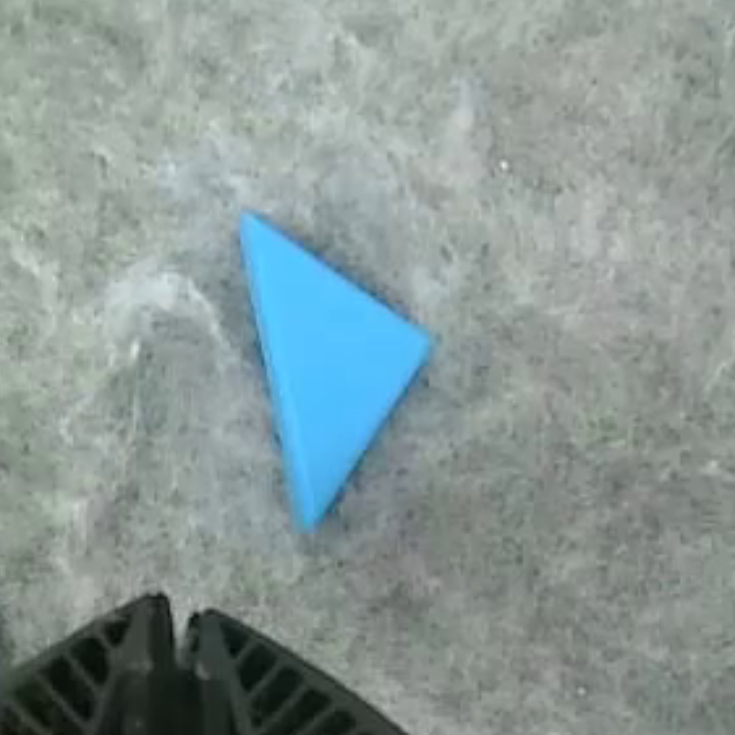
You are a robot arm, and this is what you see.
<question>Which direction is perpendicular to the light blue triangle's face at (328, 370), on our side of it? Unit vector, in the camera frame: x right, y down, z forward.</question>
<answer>[0.16, -0.15, -0.98]</answer>
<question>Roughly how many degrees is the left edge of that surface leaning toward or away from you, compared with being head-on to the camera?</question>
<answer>7° toward me</answer>
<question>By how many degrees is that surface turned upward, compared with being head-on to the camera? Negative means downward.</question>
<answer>8</answer>
